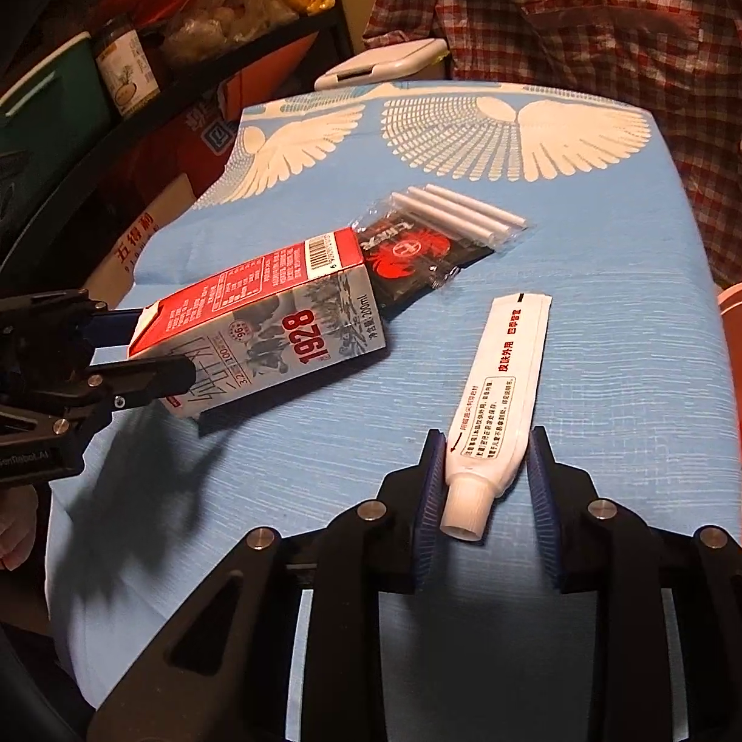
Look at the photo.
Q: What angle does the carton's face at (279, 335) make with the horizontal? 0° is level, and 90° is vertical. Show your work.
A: Normal (right, down, forward): (0.19, 0.64, -0.74)
Up: (-0.35, -0.51, -0.78)
Result: 79 degrees.
